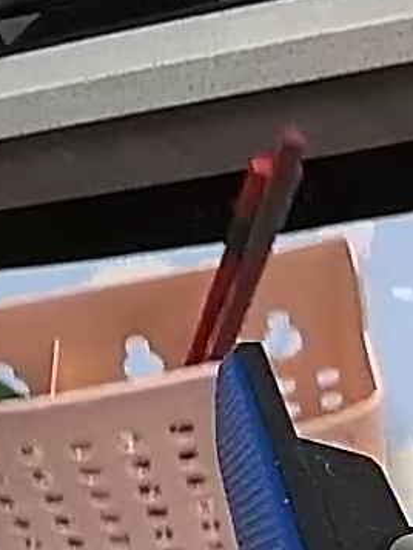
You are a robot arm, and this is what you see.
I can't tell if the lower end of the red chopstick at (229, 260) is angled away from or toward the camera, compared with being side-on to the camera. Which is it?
Away
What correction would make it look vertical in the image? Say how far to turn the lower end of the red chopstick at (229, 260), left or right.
Turn it right by 19 degrees
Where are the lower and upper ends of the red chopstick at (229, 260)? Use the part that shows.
(192, 366) and (264, 153)
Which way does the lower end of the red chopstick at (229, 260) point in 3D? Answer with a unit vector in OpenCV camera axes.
x=-0.24, y=0.73, z=0.65
